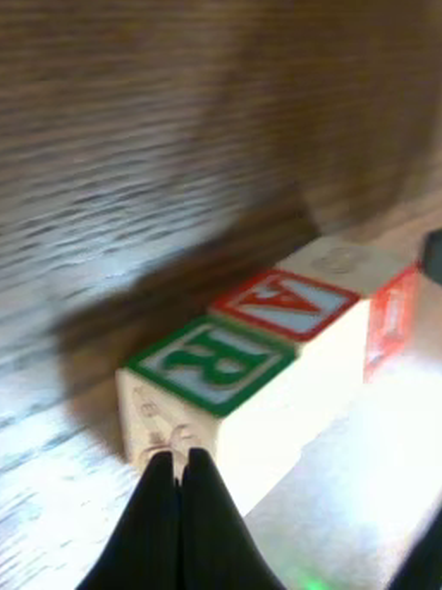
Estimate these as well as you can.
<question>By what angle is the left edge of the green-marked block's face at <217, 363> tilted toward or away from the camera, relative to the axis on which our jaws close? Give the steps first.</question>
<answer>Normal (right, down, forward): x=-0.02, y=-0.86, z=-0.52
Line between the fingertips: x=1.00, y=0.01, z=0.06
Result: 4 deg away</answer>
